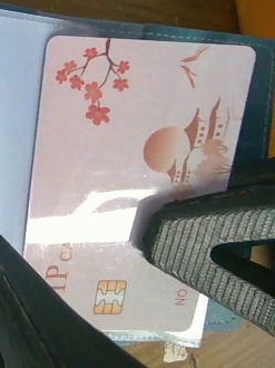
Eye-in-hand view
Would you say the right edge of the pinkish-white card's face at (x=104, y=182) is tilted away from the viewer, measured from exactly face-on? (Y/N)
Y
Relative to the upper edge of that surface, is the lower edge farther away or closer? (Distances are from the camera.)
Farther away.
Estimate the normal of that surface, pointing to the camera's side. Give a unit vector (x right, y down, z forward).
x=0.61, y=0.29, z=-0.74
